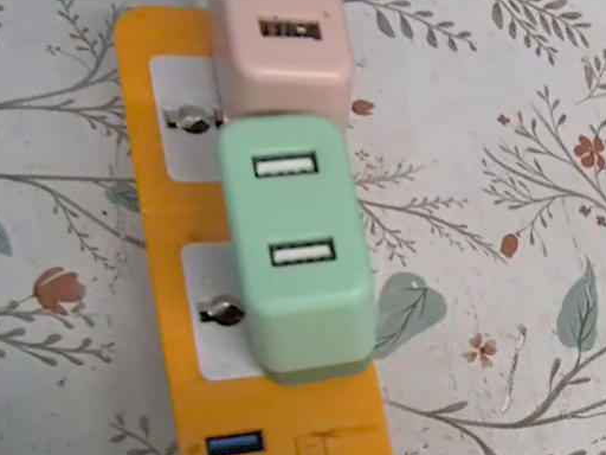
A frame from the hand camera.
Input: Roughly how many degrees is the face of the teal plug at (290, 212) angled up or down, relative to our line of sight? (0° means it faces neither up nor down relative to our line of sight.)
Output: 27 degrees up.
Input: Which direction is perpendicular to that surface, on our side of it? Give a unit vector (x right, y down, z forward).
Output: x=-0.02, y=-0.45, z=-0.89
